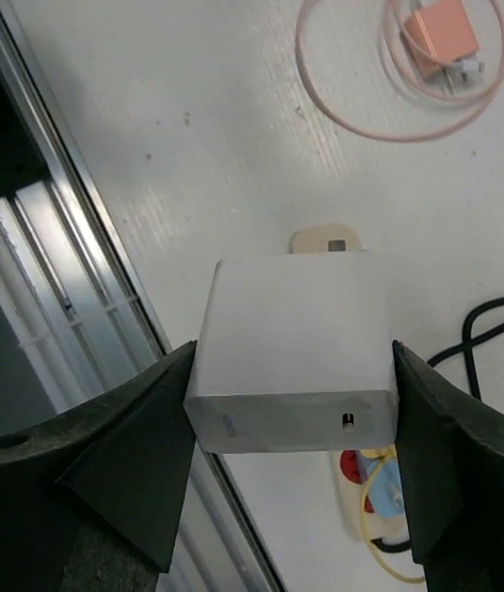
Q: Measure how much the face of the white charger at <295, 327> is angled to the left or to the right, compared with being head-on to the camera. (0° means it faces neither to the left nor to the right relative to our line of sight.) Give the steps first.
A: Normal (right, down, forward): x=-0.15, y=-0.72, z=-0.68
Result: left by 7°
